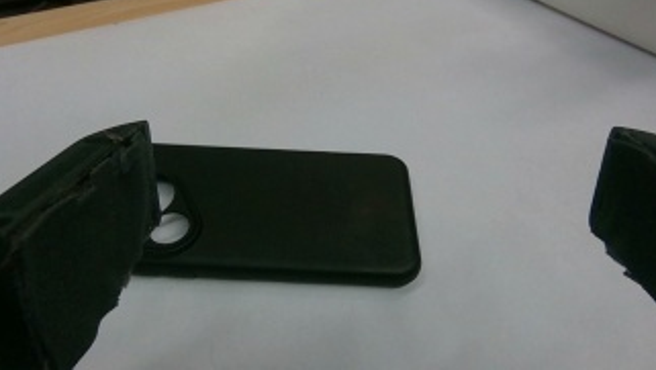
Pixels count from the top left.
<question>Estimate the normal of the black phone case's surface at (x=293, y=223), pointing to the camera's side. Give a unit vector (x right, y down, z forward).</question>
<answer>[0.05, -0.67, -0.74]</answer>
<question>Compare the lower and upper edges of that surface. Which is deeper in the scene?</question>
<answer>the upper edge</answer>
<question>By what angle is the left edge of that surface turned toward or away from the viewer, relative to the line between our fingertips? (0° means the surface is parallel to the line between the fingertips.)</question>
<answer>3 degrees toward the viewer</answer>
